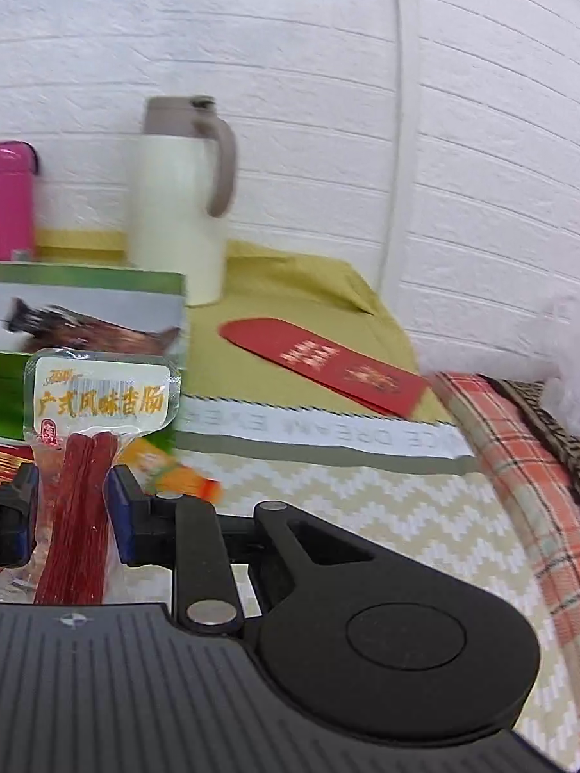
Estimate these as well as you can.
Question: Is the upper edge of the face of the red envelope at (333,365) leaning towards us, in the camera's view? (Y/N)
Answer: N

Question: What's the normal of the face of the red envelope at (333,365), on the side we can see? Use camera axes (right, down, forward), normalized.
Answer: x=0.18, y=-0.87, z=-0.47

